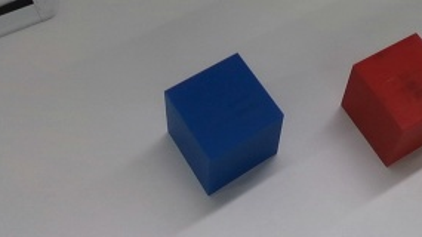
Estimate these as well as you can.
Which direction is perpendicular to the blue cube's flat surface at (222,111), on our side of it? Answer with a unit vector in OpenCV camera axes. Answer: (0.00, -0.37, -0.93)
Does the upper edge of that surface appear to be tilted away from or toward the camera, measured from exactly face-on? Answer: away
